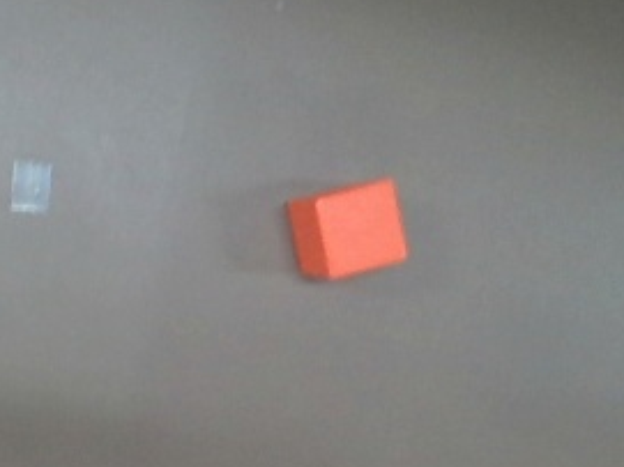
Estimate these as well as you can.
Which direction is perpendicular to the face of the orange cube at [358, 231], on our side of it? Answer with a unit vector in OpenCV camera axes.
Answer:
(0.36, 0.03, -0.93)
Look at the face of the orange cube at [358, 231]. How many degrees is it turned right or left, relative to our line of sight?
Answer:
Right by 24 deg.
